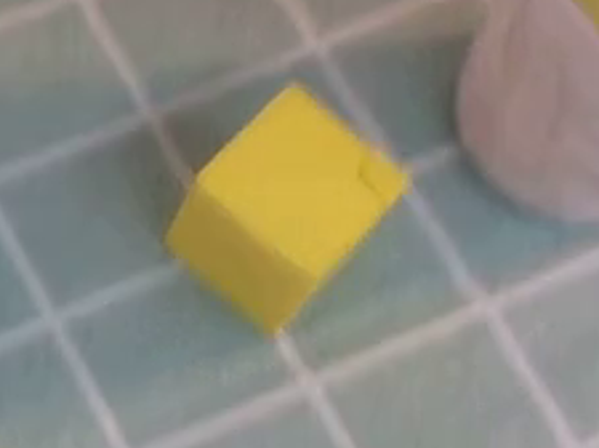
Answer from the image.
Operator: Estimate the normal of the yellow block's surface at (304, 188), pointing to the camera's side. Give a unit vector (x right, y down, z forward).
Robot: x=0.25, y=-0.39, z=-0.88
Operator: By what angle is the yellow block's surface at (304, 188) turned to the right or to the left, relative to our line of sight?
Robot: 16° right
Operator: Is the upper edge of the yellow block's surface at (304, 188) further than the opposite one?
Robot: Yes
